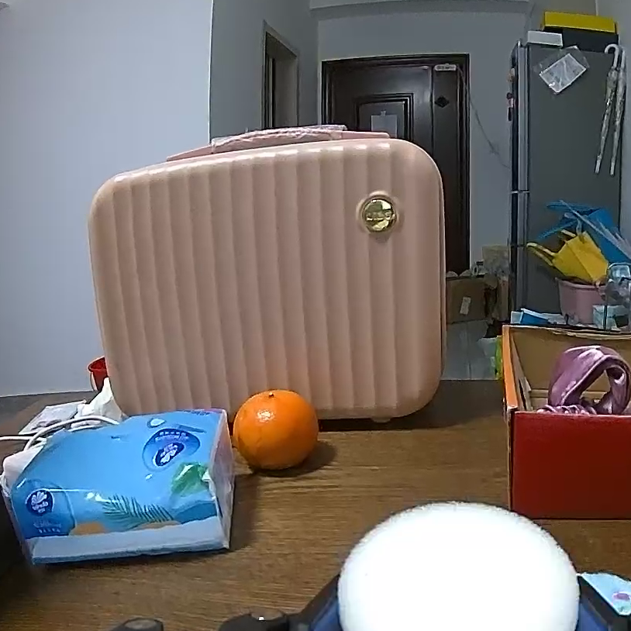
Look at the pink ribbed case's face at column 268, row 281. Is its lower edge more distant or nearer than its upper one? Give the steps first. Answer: Normal (right, down, forward): (-0.18, 0.20, -0.96)
Result: More distant
